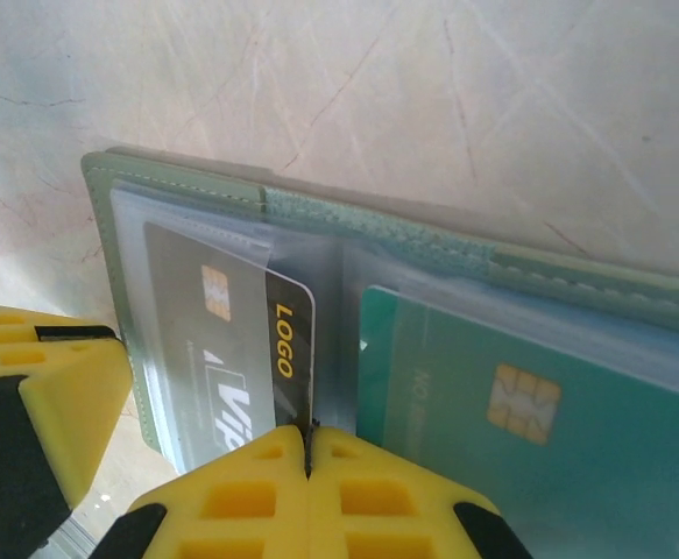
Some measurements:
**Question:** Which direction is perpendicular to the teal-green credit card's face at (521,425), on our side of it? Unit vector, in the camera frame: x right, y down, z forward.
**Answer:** x=-0.50, y=0.30, z=-0.81

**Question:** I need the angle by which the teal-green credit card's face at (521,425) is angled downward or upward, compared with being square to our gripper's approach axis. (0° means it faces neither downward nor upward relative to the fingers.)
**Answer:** 5° up

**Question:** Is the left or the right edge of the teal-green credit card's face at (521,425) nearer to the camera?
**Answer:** Right

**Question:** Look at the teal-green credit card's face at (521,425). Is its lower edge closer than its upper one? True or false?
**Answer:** False

